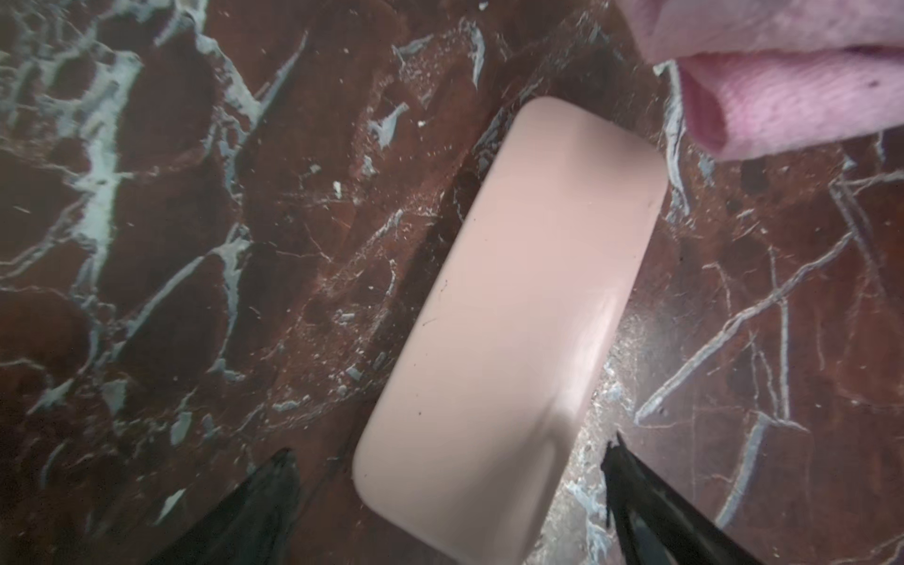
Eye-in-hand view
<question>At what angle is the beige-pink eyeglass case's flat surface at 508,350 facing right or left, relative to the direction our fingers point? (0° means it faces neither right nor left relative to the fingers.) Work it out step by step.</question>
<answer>Normal (right, down, forward): (0.02, -0.17, -0.98)
Fingers: (0.00, -0.46, 0.89)
Result: 1 degree right</answer>
